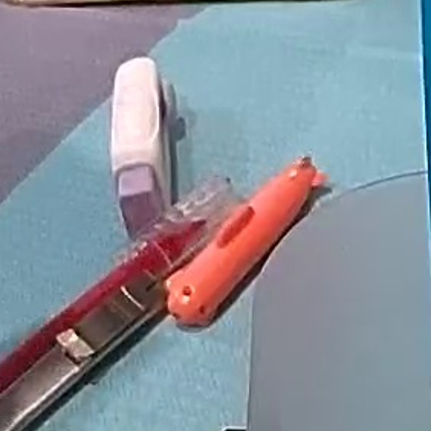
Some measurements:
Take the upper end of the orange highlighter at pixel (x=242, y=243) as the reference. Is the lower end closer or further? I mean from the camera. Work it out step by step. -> Ends: lower (x=171, y=322); upper (x=314, y=165)
Axis, upper to lower (right, down, forward): x=-0.59, y=0.60, z=-0.55
Result: Closer
